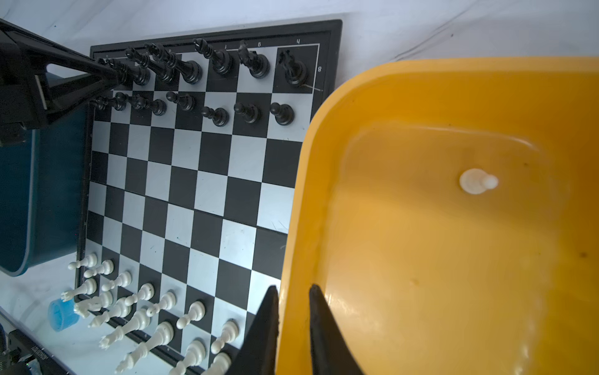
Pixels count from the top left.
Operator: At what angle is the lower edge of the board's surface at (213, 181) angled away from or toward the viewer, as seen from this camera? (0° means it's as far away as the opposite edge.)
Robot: Away from the viewer by 2°
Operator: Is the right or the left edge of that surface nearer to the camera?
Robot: The right edge
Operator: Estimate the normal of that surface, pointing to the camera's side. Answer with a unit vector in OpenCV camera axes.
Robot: (-0.32, 0.05, -0.95)
